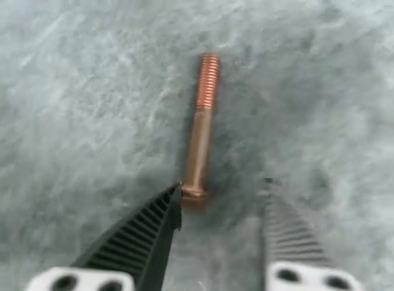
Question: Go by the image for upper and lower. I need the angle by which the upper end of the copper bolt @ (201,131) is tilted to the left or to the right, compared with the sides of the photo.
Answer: 9 degrees right

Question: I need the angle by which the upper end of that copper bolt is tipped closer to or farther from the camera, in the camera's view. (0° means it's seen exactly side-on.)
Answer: 4 degrees farther

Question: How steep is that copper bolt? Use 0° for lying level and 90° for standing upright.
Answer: 1 degree

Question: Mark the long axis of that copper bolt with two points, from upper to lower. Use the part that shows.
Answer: (213,53) and (190,207)

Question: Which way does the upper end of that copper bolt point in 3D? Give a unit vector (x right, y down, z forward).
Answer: [0.15, -0.99, 0.02]

